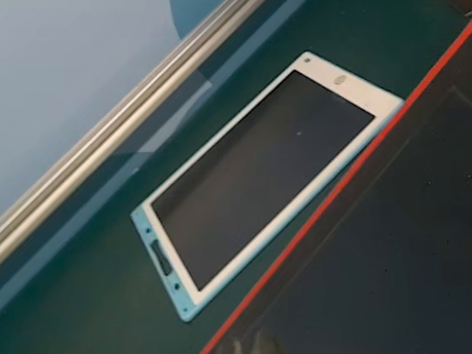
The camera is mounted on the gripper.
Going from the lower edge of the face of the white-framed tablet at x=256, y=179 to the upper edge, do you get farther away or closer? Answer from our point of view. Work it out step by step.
Normal (right, down, forward): (-0.52, -0.60, -0.61)
Result: farther away
